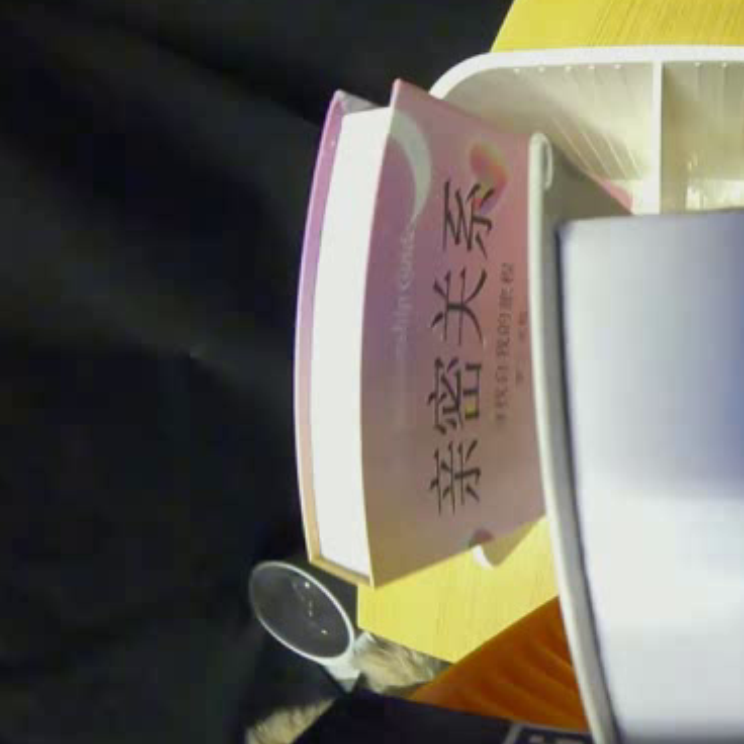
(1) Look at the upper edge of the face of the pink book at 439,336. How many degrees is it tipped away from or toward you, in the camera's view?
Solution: toward by 8 deg
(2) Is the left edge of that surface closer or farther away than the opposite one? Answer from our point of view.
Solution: closer
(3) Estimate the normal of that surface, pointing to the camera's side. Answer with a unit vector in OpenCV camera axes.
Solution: x=0.71, y=0.11, z=-0.69
